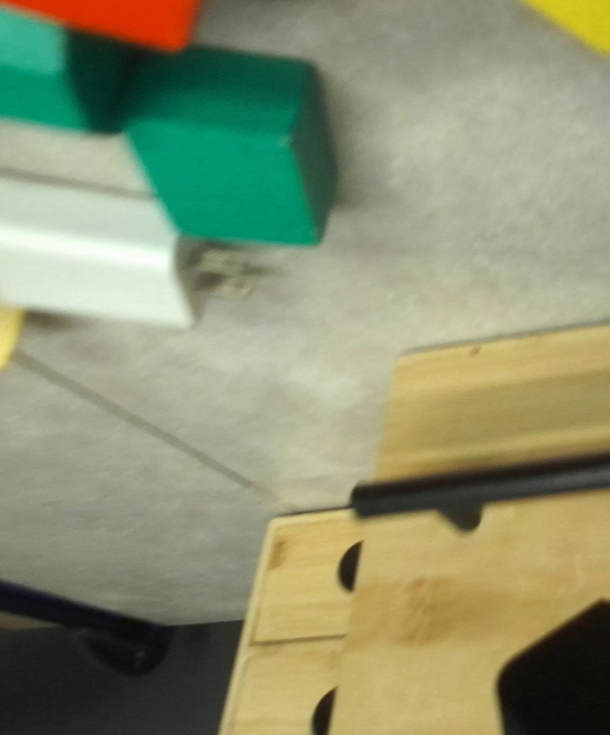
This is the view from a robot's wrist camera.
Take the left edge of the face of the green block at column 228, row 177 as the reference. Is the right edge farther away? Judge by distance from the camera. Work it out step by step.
Normal (right, down, forward): [-0.15, 0.88, -0.46]
Result: No.
